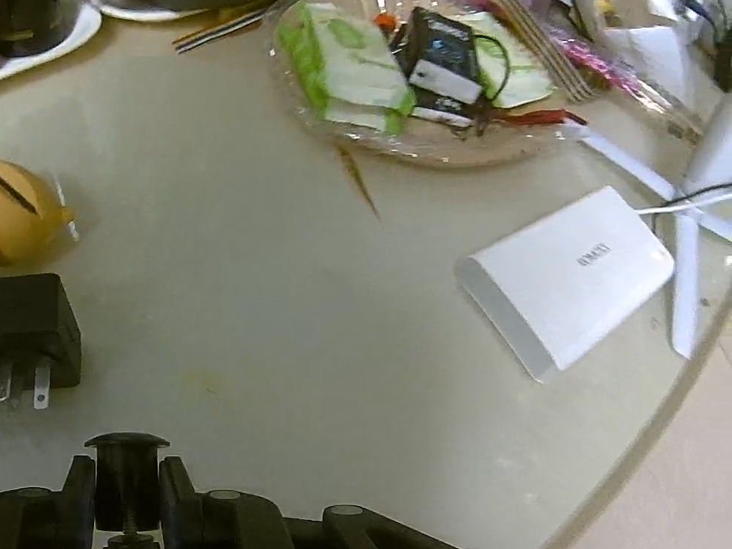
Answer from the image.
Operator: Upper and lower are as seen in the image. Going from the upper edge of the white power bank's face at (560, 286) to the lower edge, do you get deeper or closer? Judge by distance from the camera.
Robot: closer
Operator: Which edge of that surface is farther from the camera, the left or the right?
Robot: the right edge
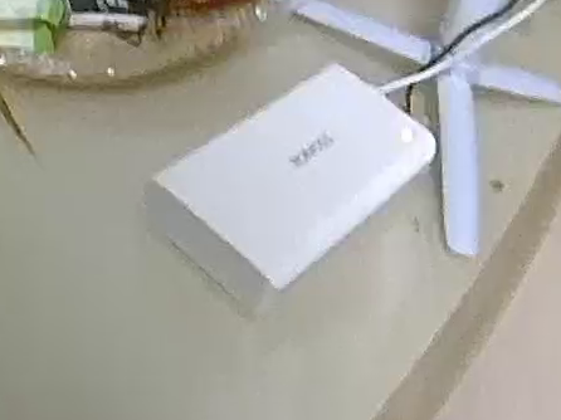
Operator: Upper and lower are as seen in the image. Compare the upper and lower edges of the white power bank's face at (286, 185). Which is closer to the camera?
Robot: the lower edge
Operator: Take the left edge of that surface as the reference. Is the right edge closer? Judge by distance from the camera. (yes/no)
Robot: no
